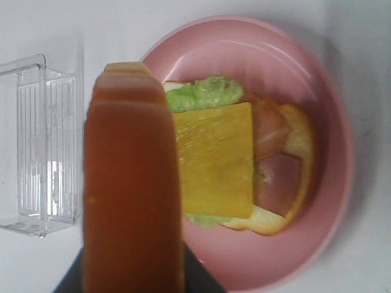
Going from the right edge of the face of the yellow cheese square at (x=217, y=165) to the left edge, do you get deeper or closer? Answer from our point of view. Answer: Deeper.
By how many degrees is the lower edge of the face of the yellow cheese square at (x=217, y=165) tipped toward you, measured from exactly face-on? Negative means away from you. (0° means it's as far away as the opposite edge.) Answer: 2
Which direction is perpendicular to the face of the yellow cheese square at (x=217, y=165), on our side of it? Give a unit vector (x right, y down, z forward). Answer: x=-0.54, y=-0.07, z=-0.84
